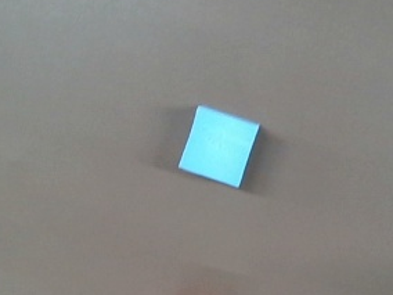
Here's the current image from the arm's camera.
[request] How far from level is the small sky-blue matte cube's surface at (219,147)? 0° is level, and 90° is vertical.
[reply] 5 deg
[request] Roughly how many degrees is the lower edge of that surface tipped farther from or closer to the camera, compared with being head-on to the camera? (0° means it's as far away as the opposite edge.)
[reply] 1 deg farther
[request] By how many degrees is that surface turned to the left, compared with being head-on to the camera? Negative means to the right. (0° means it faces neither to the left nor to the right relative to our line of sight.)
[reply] 5
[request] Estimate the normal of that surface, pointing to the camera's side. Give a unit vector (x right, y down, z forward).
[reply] (-0.13, 0.02, -0.99)
